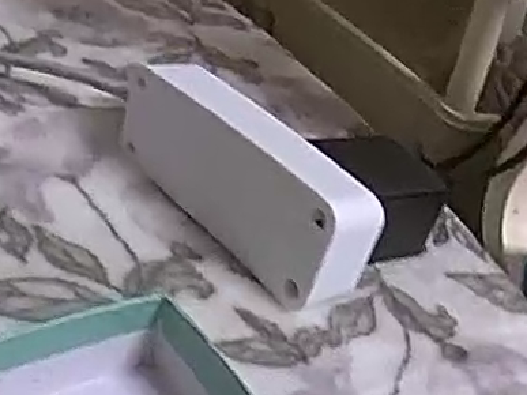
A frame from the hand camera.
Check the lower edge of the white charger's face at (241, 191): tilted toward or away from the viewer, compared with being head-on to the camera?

away

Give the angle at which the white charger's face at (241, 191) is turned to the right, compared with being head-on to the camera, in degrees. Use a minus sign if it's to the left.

-46

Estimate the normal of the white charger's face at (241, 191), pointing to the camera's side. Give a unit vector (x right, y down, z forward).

[-0.69, 0.13, -0.71]

